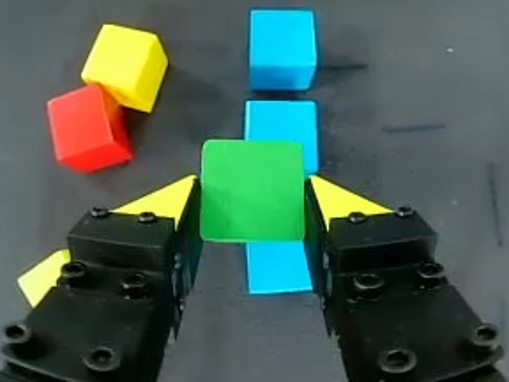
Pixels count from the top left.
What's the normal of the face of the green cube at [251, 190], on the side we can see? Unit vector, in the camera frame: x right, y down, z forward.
x=0.00, y=-0.11, z=-0.99
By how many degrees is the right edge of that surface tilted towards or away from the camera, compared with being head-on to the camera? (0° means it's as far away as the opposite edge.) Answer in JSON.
{"direction": "none", "degrees": 0}
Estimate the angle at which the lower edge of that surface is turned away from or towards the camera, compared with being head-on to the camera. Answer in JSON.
{"direction": "towards", "degrees": 7}
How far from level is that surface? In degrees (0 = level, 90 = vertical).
1°
